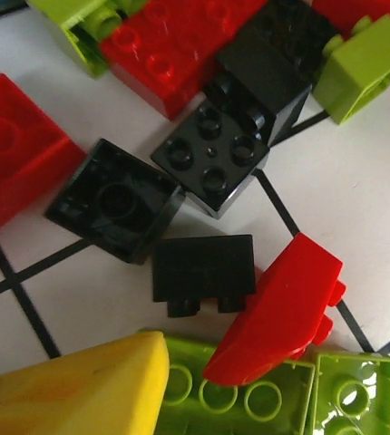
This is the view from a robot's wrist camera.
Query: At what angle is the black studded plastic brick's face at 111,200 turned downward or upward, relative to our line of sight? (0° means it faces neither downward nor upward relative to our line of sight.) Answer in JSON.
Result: {"direction": "up", "degrees": 12}
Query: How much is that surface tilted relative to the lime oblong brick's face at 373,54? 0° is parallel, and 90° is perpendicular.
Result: 6 degrees
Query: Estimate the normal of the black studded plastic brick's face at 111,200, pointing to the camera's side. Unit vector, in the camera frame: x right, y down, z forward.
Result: x=0.03, y=-0.16, z=-0.99
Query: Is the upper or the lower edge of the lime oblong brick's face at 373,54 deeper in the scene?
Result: Upper
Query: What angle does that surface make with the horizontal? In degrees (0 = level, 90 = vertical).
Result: 0 degrees
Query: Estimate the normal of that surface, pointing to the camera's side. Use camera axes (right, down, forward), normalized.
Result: x=-0.08, y=-0.18, z=-0.98
